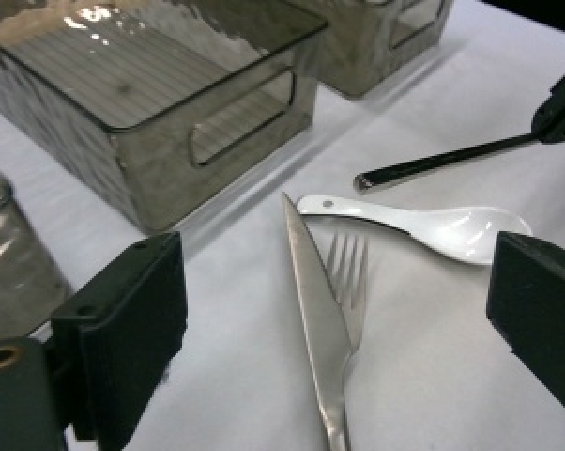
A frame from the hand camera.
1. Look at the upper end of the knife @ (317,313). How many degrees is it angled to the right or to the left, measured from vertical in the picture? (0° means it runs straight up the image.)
11 deg left
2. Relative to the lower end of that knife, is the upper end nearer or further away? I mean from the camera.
further away
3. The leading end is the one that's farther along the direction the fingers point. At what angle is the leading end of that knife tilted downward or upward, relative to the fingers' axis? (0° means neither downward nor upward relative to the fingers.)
38 deg up
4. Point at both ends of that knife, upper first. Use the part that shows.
(293,192) and (345,450)
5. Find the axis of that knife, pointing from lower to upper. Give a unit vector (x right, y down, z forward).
x=-0.14, y=-0.81, z=0.56
